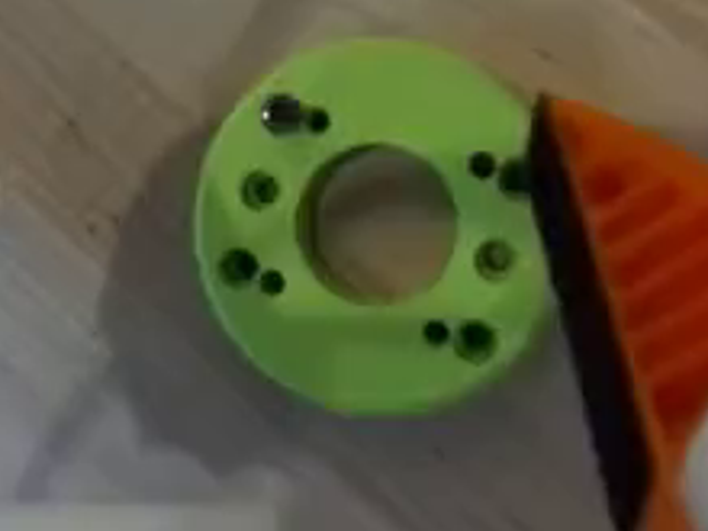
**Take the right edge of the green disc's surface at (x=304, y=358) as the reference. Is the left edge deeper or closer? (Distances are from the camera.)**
Deeper.

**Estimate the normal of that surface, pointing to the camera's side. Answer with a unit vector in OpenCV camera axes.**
x=-0.12, y=0.05, z=-0.99

